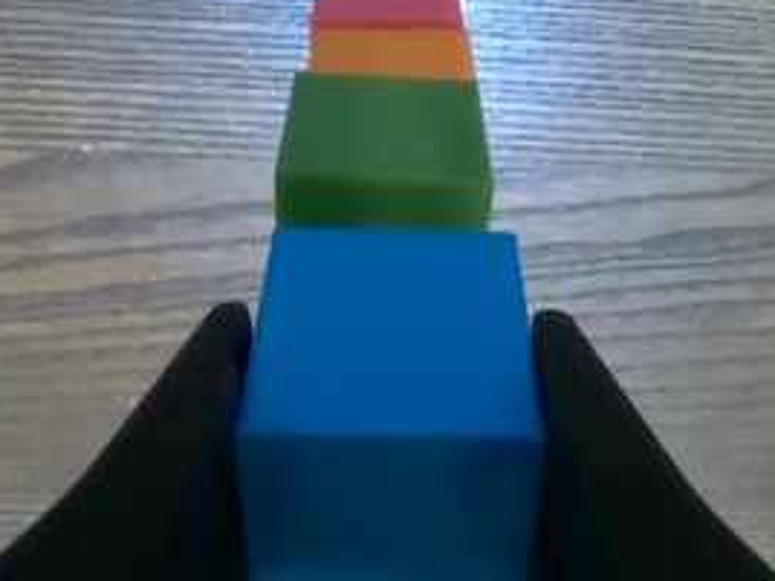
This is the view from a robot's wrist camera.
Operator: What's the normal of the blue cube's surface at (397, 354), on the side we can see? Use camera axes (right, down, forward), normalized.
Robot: [0.01, -0.69, -0.73]
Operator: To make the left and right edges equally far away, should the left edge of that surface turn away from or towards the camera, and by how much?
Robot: Turn it 2° away from the camera
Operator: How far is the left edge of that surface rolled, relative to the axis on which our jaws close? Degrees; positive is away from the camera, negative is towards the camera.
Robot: 0
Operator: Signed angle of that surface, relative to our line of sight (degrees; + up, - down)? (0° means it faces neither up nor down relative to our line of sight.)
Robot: 40
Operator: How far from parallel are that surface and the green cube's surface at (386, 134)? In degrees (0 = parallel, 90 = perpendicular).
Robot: 3°
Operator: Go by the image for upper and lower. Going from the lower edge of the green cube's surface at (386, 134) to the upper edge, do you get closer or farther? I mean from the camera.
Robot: Farther
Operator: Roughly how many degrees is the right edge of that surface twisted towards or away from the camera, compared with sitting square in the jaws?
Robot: 3° away from the camera
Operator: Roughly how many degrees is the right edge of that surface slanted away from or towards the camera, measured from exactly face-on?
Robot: 6° away from the camera
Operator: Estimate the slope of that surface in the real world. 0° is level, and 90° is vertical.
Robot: 82°
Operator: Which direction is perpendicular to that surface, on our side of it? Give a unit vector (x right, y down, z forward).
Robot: [0.06, -0.68, -0.73]
